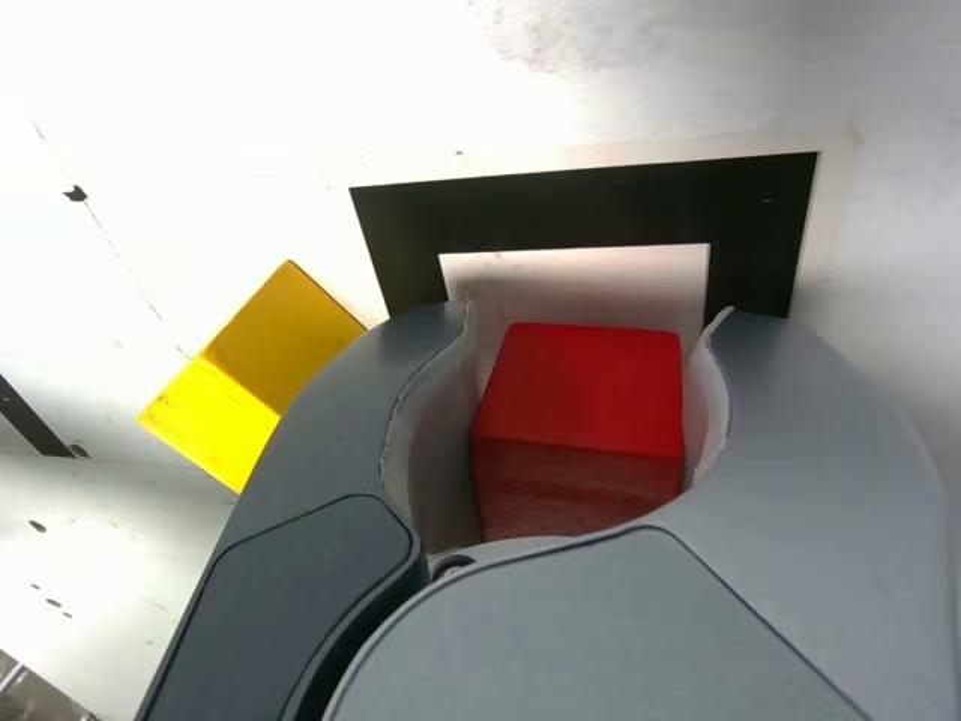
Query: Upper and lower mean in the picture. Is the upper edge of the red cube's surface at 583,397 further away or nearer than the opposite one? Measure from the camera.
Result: further away
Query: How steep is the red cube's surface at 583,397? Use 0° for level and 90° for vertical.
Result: 88°
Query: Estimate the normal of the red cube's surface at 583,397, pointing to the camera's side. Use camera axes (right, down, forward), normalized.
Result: (-0.11, -0.75, -0.65)
